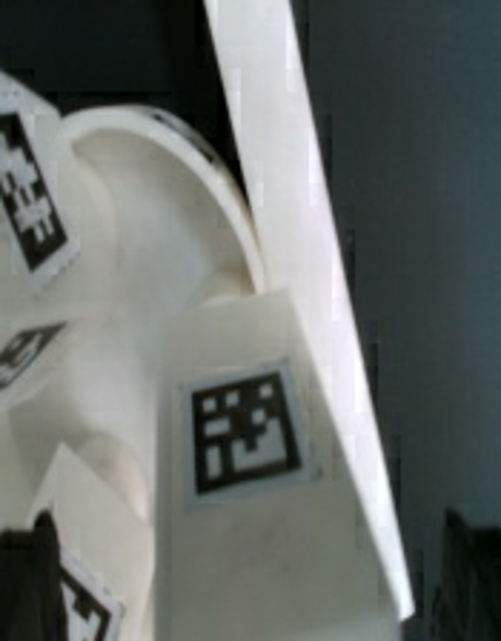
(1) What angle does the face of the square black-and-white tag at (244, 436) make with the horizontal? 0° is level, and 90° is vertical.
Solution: 78 degrees.
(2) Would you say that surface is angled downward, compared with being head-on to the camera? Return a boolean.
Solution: False
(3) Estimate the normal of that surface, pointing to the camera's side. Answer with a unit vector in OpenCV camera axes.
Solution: (-0.09, -0.87, -0.48)
